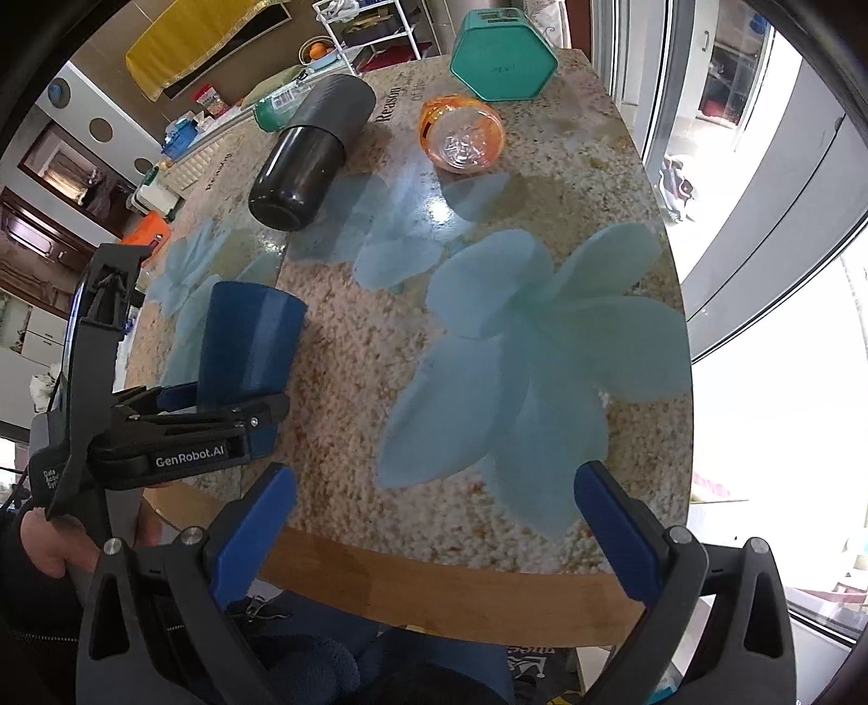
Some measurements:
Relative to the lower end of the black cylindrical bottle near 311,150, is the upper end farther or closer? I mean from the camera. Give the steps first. Ends: upper 359,79; lower 272,228
Axis, lower to upper (right, down, forward): x=0.26, y=-0.96, z=0.11
Result: Farther.
